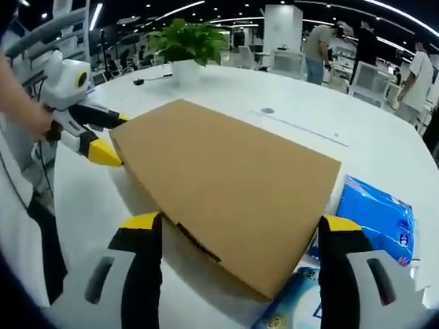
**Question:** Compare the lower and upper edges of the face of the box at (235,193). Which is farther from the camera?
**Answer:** Upper

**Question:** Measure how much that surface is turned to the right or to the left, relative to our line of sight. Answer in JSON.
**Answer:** {"direction": "left", "degrees": 1}

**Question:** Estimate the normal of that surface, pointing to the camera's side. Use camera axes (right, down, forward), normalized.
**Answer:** x=-0.07, y=-0.74, z=-0.67

